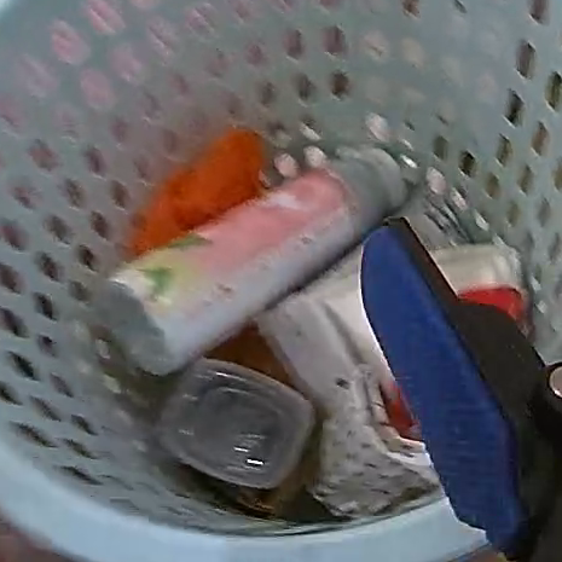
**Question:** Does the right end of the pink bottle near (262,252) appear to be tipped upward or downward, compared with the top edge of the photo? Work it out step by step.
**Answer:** Ends: right (403,149); left (115,348)
Result: Up.

